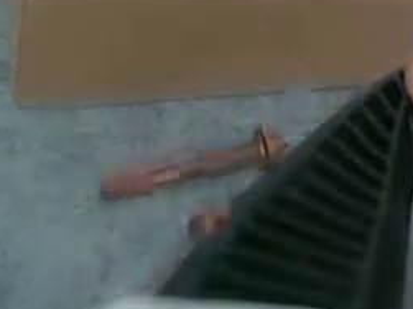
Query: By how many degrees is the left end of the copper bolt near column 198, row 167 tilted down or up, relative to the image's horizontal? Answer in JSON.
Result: {"direction": "down", "degrees": 14}
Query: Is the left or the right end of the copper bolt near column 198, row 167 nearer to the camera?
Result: left
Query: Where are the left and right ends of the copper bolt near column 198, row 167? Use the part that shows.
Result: column 100, row 190 and column 287, row 145
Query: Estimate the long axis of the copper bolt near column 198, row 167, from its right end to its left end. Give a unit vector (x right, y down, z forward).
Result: x=-0.95, y=0.18, z=-0.26
